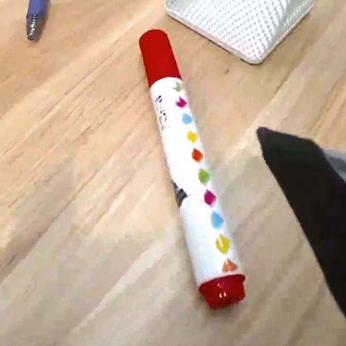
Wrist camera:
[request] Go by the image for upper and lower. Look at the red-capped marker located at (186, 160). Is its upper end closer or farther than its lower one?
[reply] farther
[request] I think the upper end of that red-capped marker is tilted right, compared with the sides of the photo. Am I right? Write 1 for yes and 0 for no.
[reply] 0
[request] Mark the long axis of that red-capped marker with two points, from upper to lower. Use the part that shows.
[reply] (150, 29) and (226, 306)
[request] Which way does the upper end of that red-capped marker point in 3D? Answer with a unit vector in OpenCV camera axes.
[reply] (-0.21, -0.86, 0.46)
